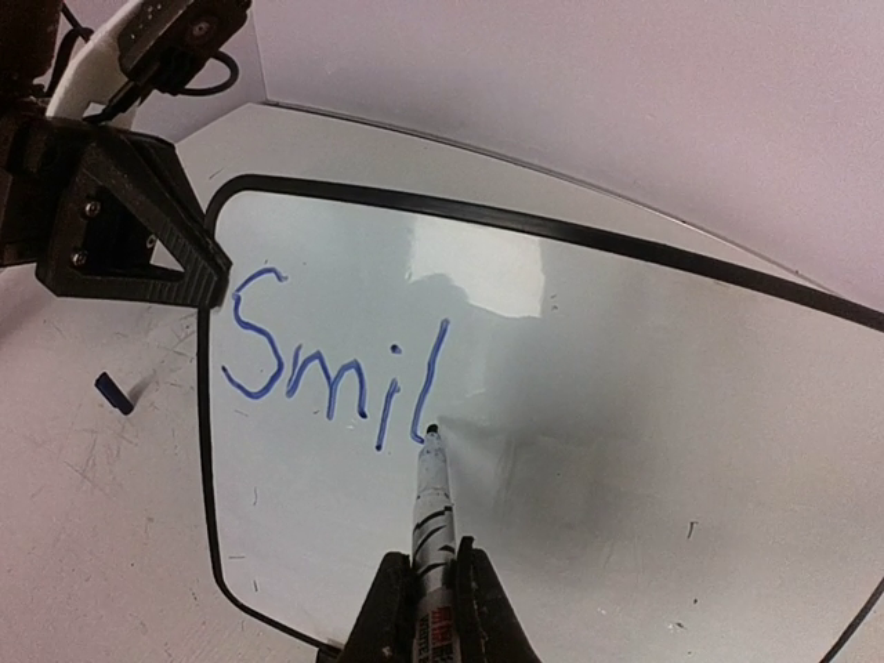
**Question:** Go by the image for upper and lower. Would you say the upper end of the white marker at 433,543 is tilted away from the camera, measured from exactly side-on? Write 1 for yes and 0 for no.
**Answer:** 1

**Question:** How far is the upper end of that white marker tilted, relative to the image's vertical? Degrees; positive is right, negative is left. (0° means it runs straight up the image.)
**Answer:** -1

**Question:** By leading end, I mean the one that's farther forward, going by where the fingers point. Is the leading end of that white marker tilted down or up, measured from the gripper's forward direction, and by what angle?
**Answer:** down by 14 deg

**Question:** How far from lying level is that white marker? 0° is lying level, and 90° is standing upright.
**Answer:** 37 deg

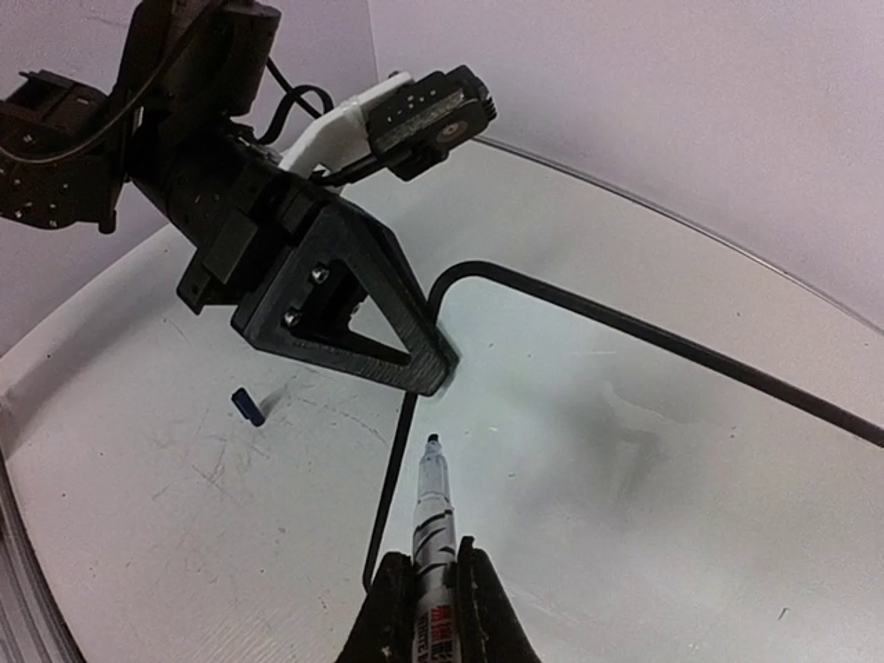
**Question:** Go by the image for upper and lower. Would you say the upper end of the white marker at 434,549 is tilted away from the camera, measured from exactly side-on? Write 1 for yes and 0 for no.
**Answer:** 1

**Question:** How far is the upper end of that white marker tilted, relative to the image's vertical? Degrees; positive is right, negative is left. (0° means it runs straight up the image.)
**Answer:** -1

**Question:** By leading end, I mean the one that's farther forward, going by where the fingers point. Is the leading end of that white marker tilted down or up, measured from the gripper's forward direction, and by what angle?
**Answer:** down by 7 deg

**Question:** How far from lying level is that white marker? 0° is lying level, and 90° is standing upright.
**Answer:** 30 deg

